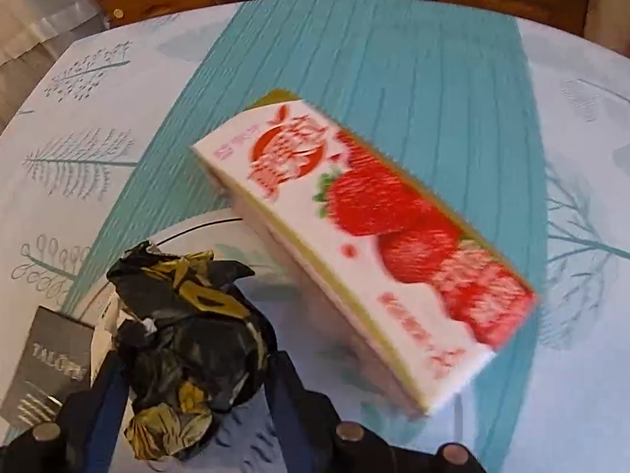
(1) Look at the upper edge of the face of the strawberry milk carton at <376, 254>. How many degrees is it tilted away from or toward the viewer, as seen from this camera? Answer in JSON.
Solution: {"direction": "away", "degrees": 27}
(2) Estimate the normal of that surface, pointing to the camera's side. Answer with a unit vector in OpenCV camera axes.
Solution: x=-0.14, y=-0.49, z=-0.86
